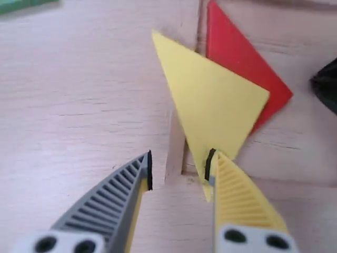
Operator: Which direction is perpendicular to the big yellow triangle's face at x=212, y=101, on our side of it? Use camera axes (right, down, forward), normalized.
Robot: (0.04, 0.14, -0.99)
